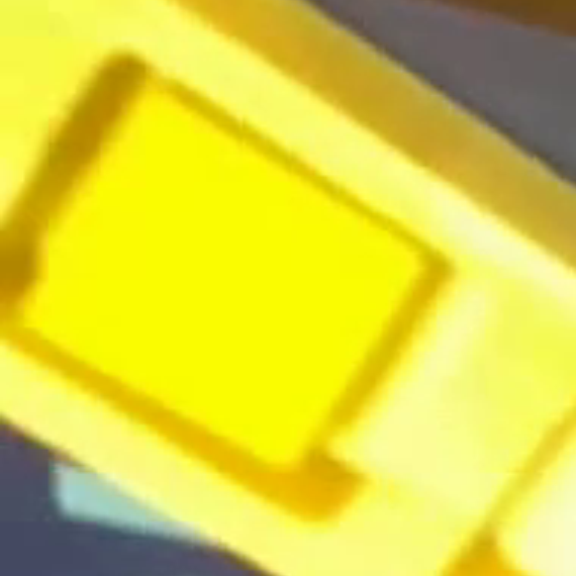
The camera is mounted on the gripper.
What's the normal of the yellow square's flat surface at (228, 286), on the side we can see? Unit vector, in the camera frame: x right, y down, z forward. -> [-0.50, 0.43, -0.75]
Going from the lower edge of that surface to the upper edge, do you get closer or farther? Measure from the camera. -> Closer.
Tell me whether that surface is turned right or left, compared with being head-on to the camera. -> Left.
